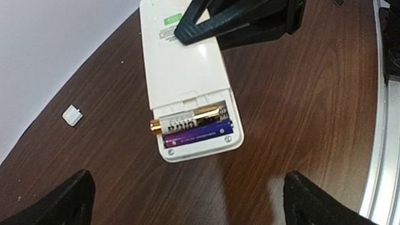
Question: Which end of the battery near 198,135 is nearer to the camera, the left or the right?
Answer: The right end

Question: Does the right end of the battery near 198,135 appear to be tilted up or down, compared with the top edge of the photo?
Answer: Up

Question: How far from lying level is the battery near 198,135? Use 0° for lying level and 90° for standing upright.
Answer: 0 deg

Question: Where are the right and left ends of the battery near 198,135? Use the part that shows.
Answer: 232,125 and 164,143

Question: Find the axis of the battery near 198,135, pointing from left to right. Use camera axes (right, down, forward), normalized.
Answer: (0.95, -0.26, -0.18)

